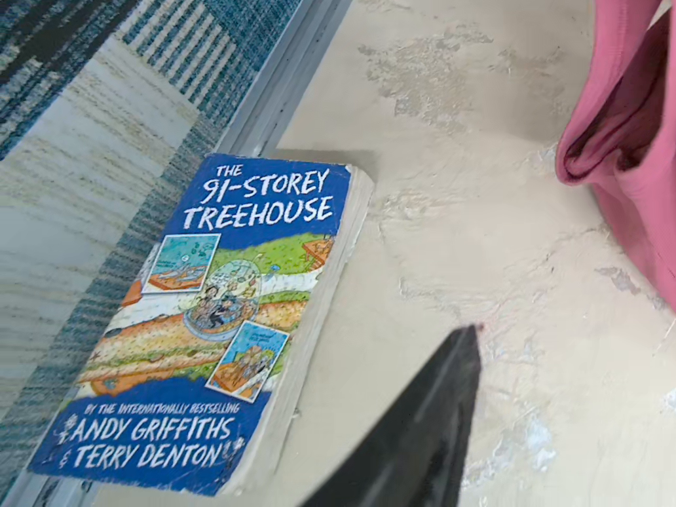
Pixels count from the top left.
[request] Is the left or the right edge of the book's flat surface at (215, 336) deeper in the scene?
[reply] Left
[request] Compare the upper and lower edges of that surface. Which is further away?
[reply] Upper
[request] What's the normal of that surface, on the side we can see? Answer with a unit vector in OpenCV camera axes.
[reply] x=-0.43, y=-0.30, z=-0.85
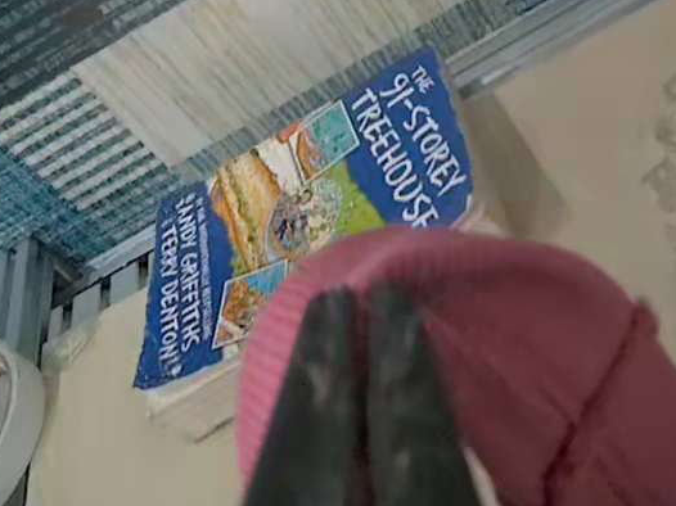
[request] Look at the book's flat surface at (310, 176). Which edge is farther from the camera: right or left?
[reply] Left
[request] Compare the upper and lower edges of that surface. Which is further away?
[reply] Upper
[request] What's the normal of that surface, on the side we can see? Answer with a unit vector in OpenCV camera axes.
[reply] x=-0.48, y=-0.53, z=-0.70
